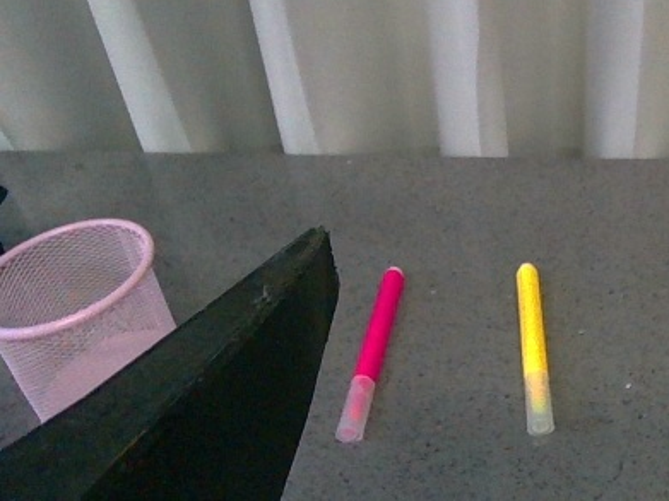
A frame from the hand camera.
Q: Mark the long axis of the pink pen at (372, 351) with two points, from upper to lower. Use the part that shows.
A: (397, 267) and (346, 442)
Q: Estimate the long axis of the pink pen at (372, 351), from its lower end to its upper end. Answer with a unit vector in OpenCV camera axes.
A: x=0.25, y=-0.64, z=0.73
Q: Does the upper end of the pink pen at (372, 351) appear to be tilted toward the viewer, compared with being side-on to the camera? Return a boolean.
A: False
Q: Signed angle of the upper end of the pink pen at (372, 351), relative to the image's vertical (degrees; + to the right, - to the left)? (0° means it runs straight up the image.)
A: 16
